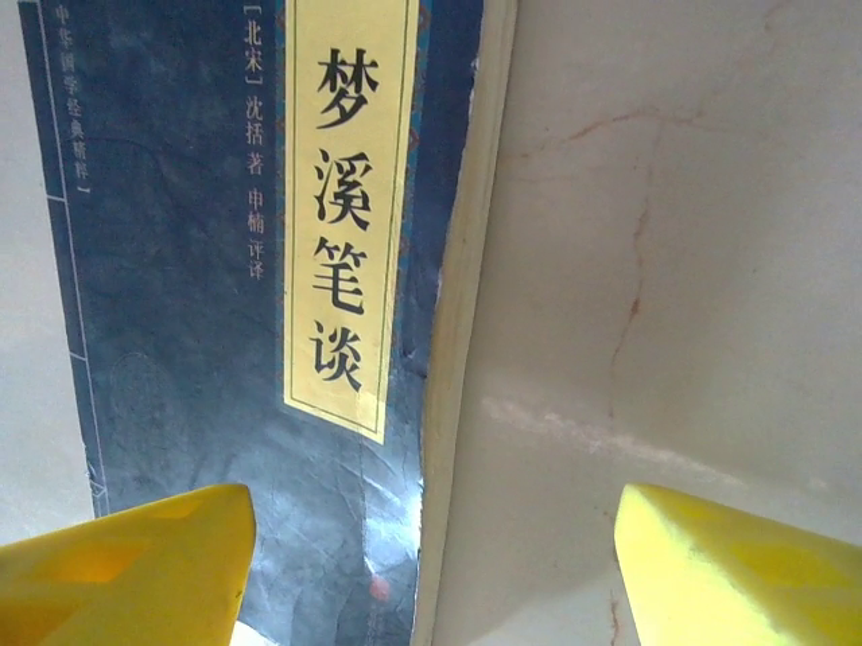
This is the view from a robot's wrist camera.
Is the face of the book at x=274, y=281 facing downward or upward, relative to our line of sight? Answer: downward
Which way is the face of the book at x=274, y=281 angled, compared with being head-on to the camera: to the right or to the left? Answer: to the left
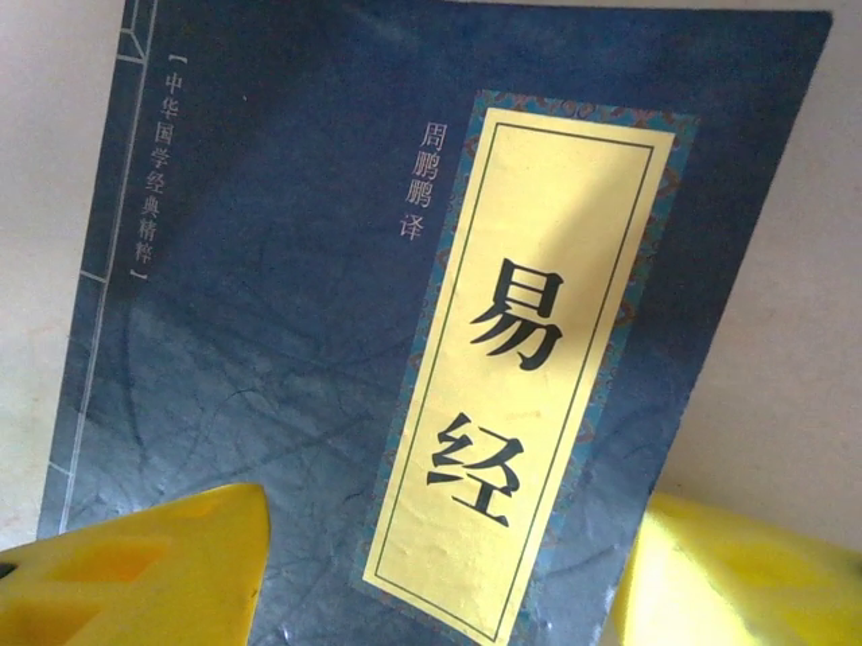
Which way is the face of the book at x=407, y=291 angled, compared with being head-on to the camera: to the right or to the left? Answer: to the left
